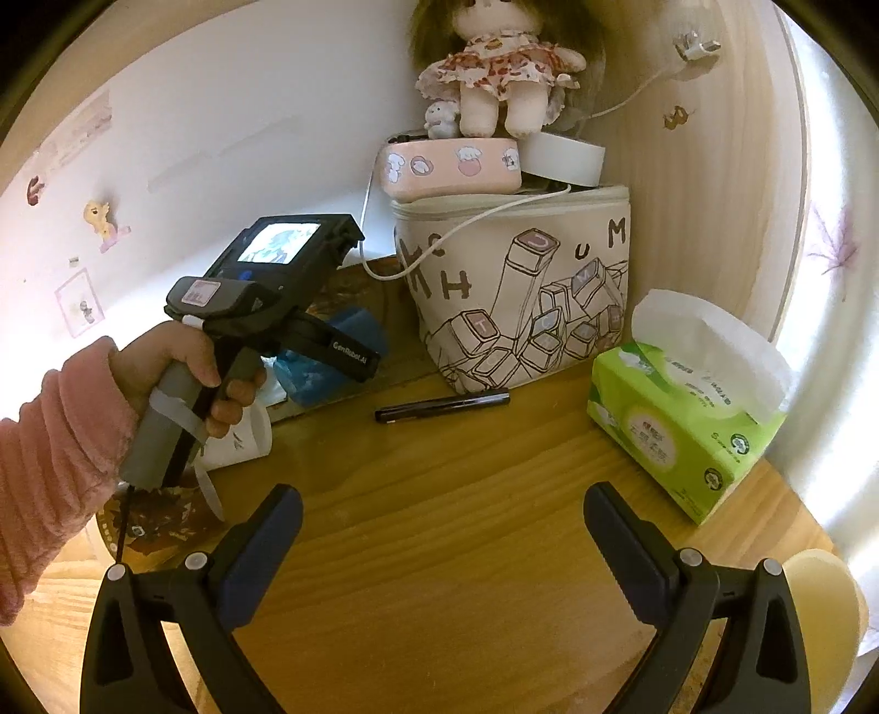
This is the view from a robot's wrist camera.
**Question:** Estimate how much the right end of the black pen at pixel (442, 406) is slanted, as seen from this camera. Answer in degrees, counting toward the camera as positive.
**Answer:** 4

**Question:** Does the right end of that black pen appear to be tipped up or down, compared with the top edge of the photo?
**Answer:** Up.

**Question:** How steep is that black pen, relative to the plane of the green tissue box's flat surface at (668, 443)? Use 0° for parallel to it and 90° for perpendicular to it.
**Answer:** 70°.

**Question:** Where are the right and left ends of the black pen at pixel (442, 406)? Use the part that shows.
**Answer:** (510, 395) and (375, 417)

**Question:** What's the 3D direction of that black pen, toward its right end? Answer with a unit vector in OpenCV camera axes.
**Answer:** [0.99, -0.16, -0.05]

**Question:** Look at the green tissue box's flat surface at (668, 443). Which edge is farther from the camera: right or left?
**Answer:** The left edge.

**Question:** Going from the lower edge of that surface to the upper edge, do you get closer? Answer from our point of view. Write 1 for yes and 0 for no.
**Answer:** 1

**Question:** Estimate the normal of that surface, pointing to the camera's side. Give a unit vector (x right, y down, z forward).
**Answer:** [-0.91, 0.33, -0.24]

